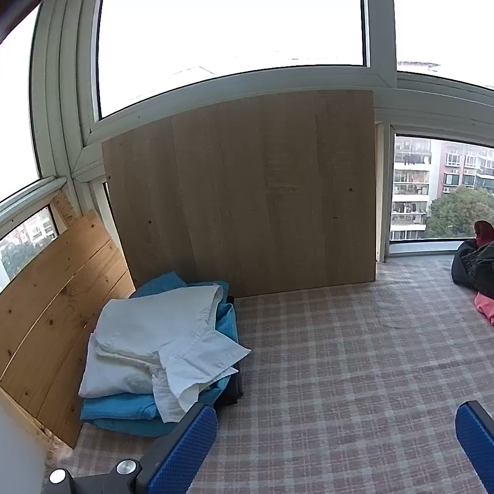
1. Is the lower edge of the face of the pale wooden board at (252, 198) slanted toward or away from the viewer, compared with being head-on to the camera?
Away.
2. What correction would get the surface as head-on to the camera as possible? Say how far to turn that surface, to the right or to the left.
Turn it right by 6 deg.
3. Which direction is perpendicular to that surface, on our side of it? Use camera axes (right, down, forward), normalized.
[-0.12, 0.32, -0.94]
